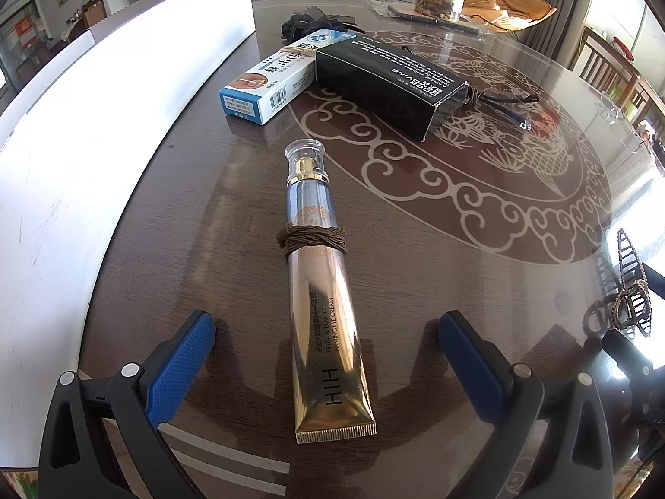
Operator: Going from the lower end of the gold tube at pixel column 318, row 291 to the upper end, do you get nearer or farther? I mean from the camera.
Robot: Farther
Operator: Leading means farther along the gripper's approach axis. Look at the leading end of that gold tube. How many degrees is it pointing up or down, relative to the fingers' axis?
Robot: 53° up
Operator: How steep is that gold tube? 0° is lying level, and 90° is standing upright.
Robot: 5°
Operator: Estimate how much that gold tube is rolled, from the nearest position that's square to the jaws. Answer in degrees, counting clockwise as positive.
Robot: -8
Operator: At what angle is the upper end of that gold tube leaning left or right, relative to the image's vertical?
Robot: 6° left
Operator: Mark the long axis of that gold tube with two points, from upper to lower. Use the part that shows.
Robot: column 304, row 138 and column 335, row 441
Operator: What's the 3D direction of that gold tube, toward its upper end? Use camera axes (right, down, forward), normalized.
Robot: (-0.11, -0.94, 0.32)
